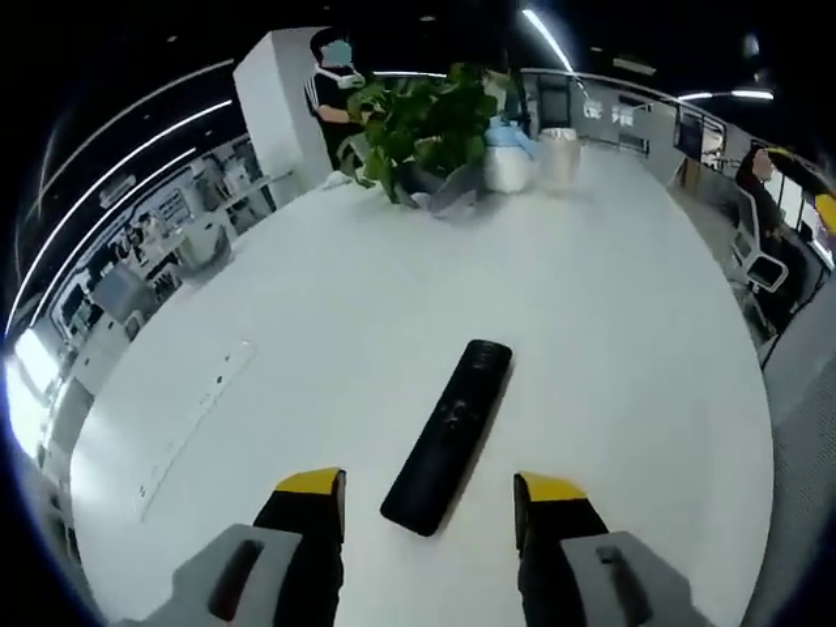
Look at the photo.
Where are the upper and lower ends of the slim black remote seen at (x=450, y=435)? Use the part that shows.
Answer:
(x=494, y=341) and (x=402, y=525)
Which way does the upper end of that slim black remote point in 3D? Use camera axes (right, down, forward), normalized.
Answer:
[0.47, -0.69, 0.55]
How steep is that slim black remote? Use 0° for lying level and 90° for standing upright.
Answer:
1 degree
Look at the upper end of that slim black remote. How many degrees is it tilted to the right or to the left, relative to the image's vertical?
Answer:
right by 27 degrees
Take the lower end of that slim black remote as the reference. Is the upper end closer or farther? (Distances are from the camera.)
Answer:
farther
